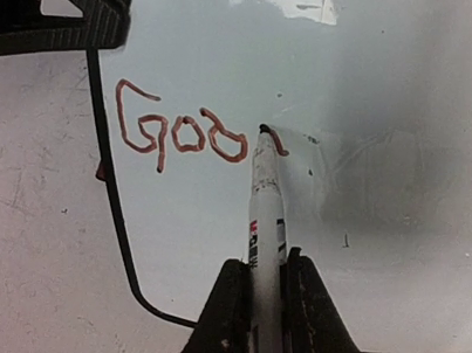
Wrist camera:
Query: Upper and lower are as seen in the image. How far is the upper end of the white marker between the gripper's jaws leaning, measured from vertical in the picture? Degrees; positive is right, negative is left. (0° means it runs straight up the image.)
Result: 0
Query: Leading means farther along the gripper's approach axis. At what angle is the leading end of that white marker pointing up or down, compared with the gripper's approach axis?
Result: 2 degrees down
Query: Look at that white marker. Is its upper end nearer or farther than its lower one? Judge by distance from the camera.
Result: farther
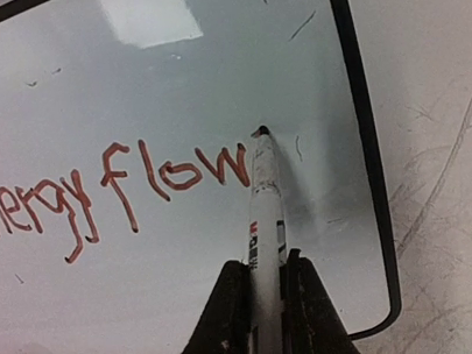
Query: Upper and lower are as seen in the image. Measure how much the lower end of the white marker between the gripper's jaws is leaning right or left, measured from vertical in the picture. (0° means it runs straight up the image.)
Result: 0 degrees
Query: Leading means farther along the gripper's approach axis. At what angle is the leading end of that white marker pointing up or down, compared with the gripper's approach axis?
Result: 8 degrees down
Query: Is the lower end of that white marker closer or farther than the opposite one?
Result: closer
